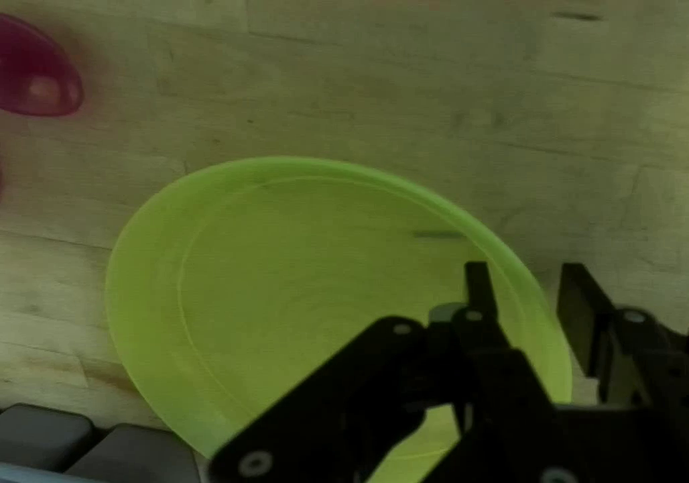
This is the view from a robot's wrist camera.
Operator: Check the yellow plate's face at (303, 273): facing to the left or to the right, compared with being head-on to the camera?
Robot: To the left.
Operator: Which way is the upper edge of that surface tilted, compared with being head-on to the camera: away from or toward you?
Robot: Toward me.
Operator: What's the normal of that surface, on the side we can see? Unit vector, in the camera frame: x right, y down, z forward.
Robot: x=-0.29, y=0.51, z=-0.81
